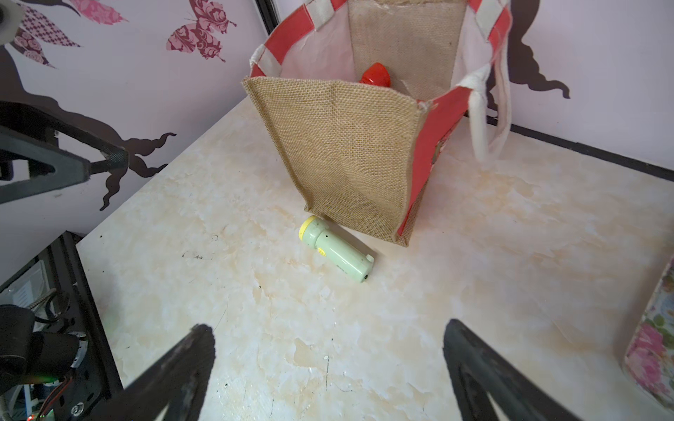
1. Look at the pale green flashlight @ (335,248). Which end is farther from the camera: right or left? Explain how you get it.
Ends: left (304,222); right (368,275)
Axis, right to left (right, down, forward): x=-0.77, y=-0.53, z=0.35
Result: left
